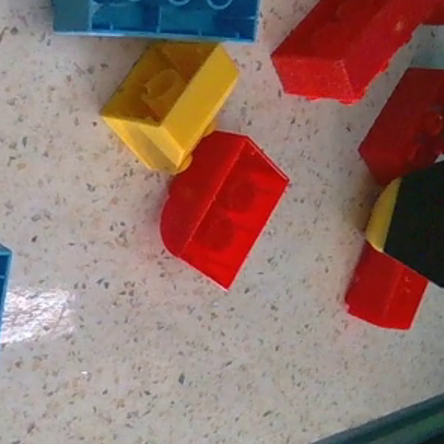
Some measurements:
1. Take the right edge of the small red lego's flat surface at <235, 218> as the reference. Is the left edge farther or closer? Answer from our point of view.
closer
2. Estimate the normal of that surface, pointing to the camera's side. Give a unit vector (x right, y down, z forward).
[0.62, 0.17, -0.77]
